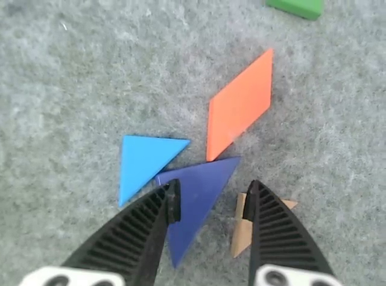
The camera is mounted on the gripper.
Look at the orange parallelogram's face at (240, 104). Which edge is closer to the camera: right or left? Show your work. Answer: Normal (right, down, forward): x=0.21, y=-0.05, z=-0.98
Result: Left.
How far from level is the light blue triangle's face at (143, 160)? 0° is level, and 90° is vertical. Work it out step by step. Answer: Normal (right, down, forward): x=0.23, y=-0.03, z=-0.97
Up: x=0.25, y=-0.06, z=-0.97
Result: 2°.
